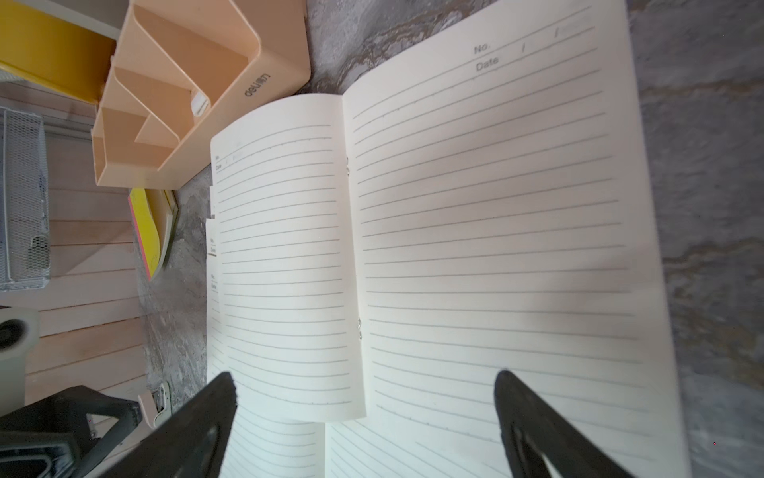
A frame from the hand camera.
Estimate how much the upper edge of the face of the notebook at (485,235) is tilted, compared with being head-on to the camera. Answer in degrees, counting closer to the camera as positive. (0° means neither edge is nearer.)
1
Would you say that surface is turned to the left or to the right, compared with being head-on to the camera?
left
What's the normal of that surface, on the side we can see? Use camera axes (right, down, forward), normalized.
(-0.57, 0.03, -0.82)
